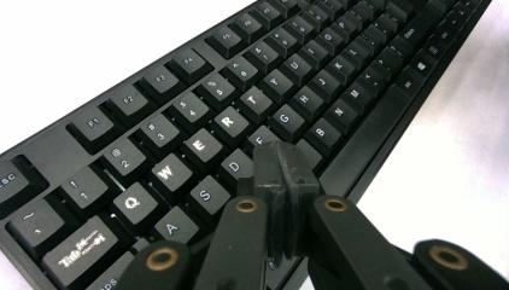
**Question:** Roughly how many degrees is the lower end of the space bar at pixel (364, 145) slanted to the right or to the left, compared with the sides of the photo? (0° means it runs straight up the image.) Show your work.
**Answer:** Ends: lower (327, 194); upper (404, 91)
Result: 37 degrees to the left

